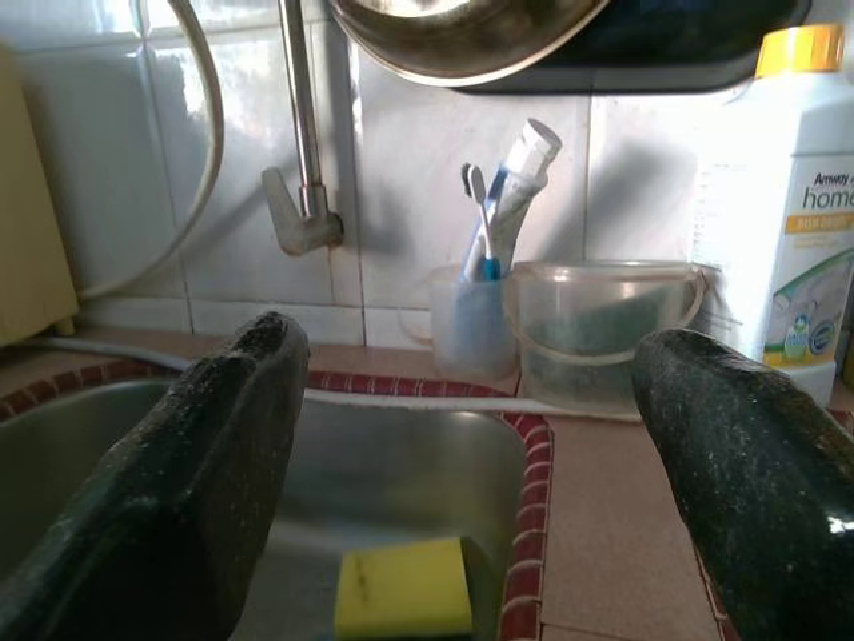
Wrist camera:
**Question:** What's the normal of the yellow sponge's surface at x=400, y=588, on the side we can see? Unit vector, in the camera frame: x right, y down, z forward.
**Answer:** x=-0.13, y=-0.87, z=-0.48

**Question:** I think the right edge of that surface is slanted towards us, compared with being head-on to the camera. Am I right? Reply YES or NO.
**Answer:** YES

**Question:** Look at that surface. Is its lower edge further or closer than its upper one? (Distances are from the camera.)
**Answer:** closer

